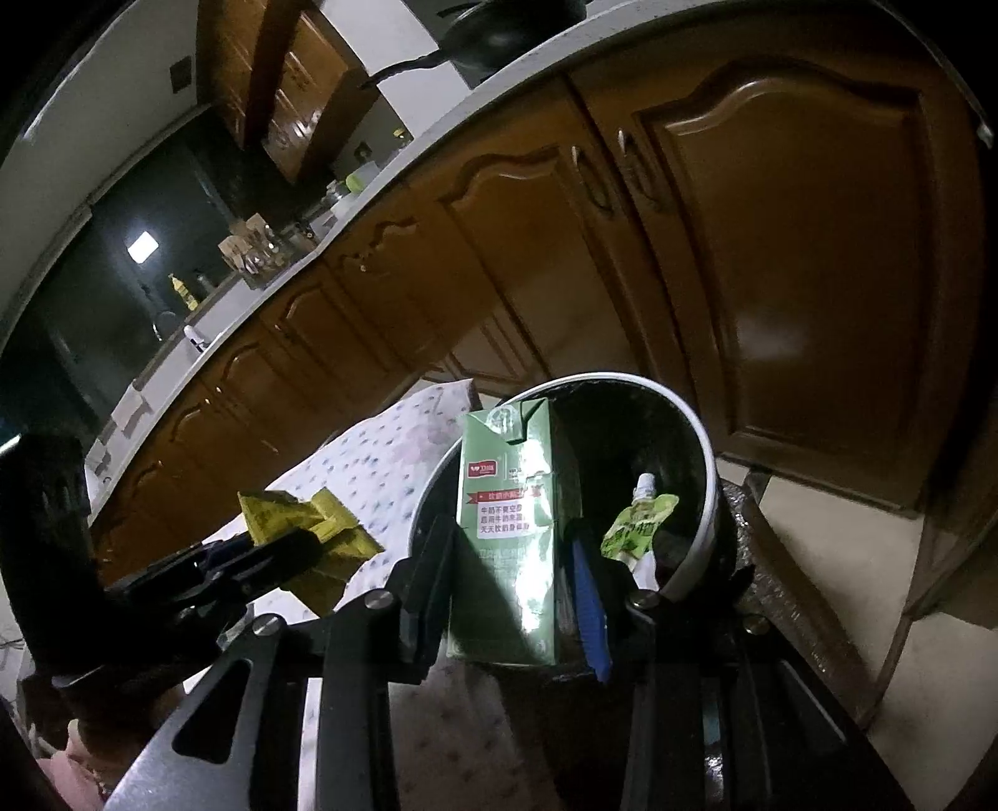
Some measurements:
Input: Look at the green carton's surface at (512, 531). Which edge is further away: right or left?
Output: Left
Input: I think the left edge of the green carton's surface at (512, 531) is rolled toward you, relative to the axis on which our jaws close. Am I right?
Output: Nope
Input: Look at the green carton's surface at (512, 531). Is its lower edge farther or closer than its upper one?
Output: Closer
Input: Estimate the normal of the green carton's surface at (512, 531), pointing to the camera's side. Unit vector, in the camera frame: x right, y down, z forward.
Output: x=-0.37, y=-0.57, z=-0.73
